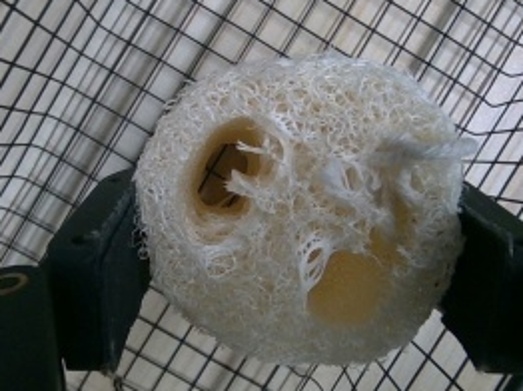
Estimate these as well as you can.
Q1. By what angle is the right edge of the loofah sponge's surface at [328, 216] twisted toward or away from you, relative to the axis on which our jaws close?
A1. Away by 1 deg

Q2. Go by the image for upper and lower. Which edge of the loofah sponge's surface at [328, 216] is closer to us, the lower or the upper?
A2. Upper

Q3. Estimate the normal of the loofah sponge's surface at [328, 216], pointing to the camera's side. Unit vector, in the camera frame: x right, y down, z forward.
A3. x=0.06, y=0.21, z=-0.98

